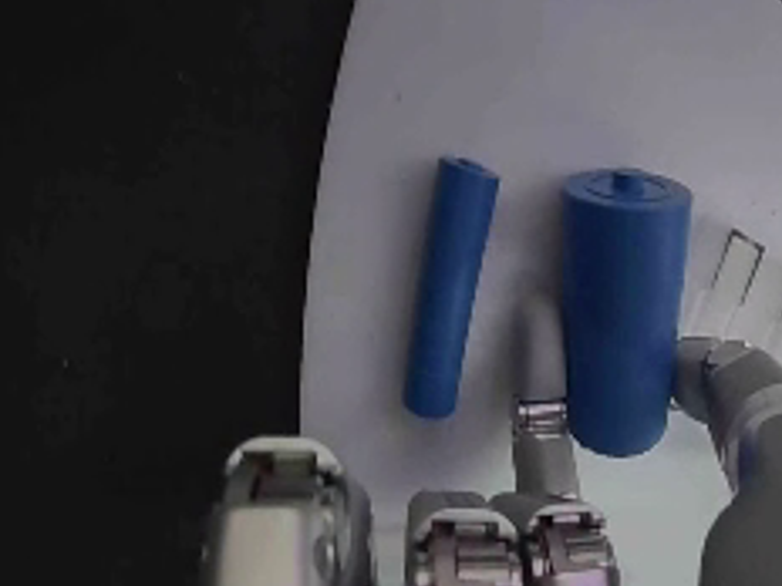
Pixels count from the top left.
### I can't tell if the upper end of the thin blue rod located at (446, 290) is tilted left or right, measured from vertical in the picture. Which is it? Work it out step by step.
Ends: upper (472, 161); lower (427, 419)
Result: right

